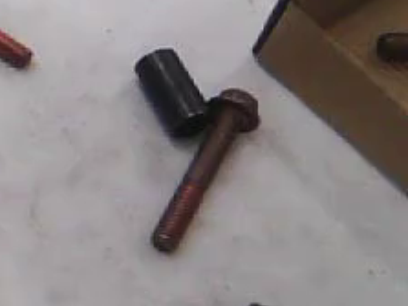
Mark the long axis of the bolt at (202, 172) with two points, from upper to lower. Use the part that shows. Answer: (245, 92) and (159, 250)
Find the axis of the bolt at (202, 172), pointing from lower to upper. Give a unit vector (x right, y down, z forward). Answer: (0.39, -0.76, 0.52)
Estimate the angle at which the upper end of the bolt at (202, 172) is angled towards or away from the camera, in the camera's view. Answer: Away by 31°
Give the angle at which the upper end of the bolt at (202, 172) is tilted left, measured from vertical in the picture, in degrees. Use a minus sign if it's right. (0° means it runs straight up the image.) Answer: -28
